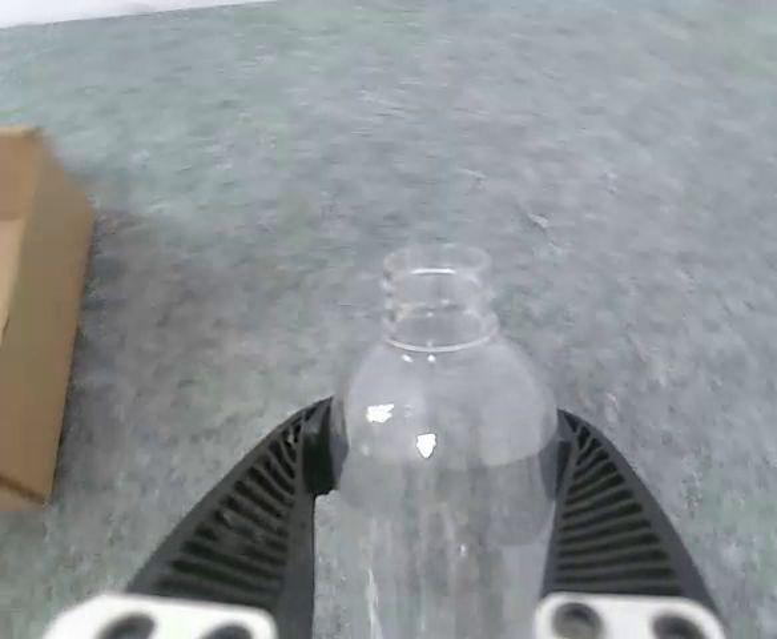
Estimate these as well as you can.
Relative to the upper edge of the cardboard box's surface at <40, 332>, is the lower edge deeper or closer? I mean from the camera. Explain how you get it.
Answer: Normal (right, down, forward): x=0.99, y=-0.14, z=0.03
Result: Closer.
